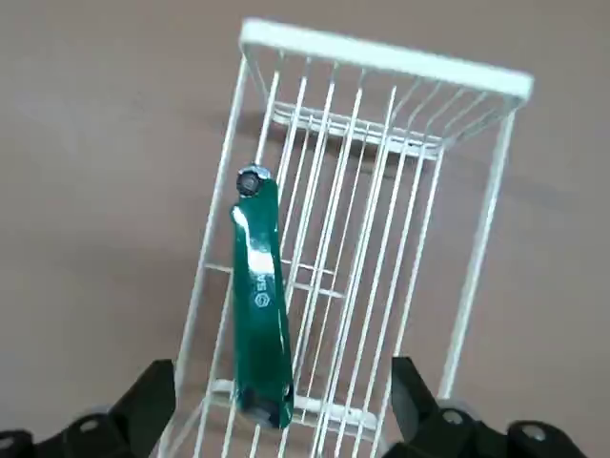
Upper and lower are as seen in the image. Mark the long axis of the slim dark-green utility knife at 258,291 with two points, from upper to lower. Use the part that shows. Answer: 253,165 and 265,429
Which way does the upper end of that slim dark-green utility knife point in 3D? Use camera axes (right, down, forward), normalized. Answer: [-0.05, -1.00, 0.04]
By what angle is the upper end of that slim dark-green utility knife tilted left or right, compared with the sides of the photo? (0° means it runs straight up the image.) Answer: Left by 3°
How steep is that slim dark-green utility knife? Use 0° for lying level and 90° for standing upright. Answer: 3°
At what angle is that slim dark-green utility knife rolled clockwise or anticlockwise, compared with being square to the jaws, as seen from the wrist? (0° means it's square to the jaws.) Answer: Anticlockwise by 2°
